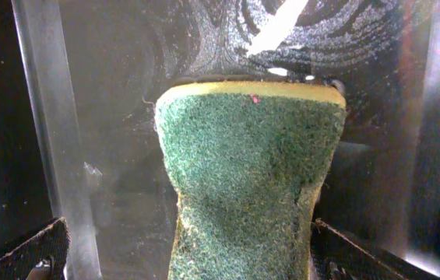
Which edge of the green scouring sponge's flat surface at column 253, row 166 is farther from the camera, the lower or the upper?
the lower edge
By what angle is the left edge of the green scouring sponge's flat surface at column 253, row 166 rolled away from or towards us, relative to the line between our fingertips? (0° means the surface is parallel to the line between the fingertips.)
away from us by 12 degrees
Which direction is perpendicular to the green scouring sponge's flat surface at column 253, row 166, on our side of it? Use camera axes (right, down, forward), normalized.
[-0.10, 0.22, -0.97]
